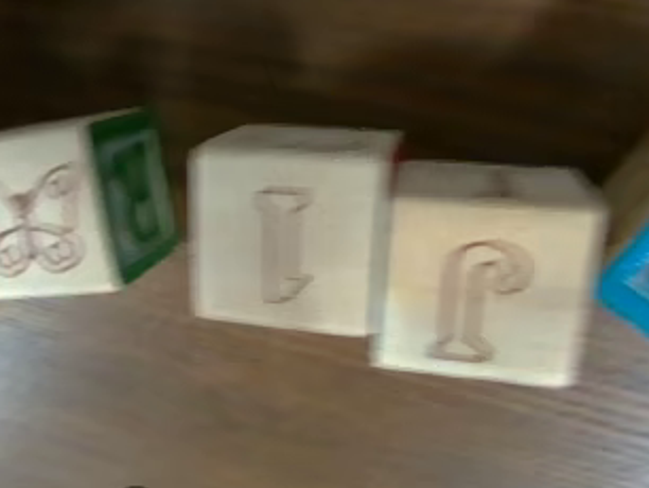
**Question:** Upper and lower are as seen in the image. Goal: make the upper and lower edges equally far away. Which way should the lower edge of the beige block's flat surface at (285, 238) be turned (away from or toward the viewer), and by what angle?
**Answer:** turn it toward the viewer by 16°

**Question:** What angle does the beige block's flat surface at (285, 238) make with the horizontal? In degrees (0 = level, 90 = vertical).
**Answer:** 1°

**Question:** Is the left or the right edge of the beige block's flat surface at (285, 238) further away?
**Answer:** left

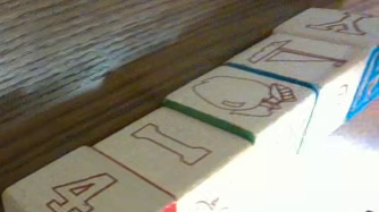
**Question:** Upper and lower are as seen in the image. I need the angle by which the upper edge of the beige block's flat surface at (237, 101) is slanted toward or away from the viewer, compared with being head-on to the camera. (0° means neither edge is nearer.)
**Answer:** away by 59°

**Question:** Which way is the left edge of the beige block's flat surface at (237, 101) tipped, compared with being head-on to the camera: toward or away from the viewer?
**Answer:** toward

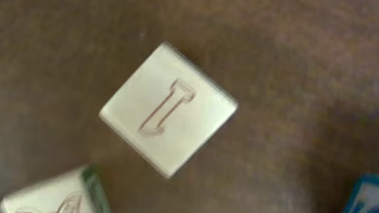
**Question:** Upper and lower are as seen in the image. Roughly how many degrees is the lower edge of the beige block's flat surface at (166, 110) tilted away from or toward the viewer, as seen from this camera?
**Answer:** toward by 5°

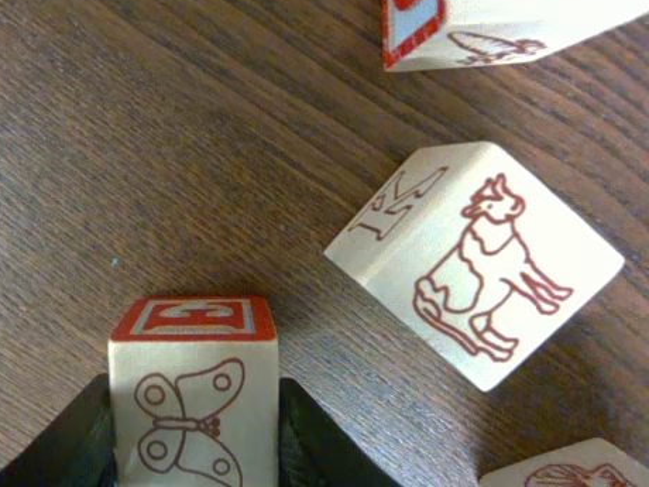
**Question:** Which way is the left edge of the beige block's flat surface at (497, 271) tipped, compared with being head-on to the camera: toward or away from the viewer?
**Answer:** toward

